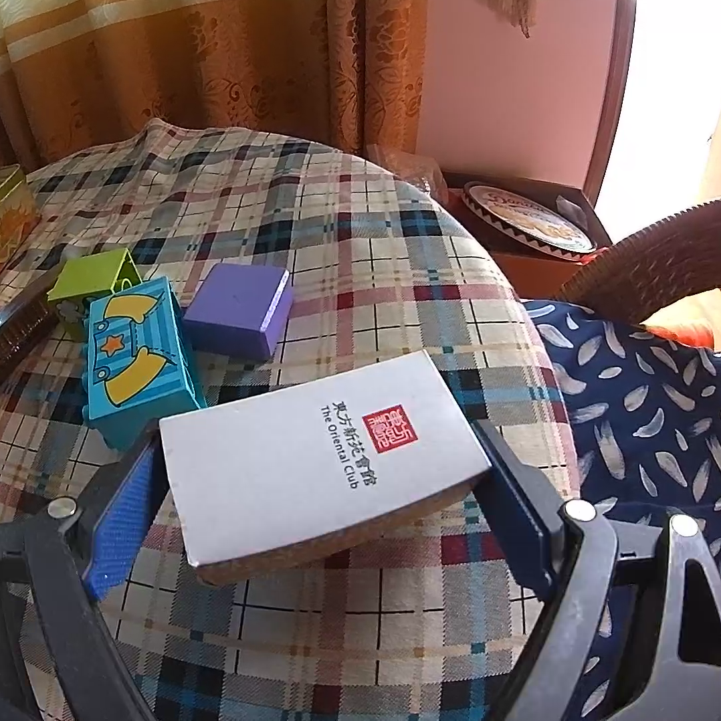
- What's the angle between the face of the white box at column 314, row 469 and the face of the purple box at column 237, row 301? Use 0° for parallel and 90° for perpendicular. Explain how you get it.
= Normal (right, down, forward): x=0.08, y=-0.60, z=-0.80
Other normal: x=0.01, y=-0.60, z=-0.80
Result: 4°
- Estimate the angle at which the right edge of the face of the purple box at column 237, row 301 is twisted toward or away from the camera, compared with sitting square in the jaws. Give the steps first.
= Normal (right, down, forward): x=0.01, y=-0.60, z=-0.80
Line between the fingertips: x=0.99, y=0.00, z=0.11
Result: 4° toward the camera
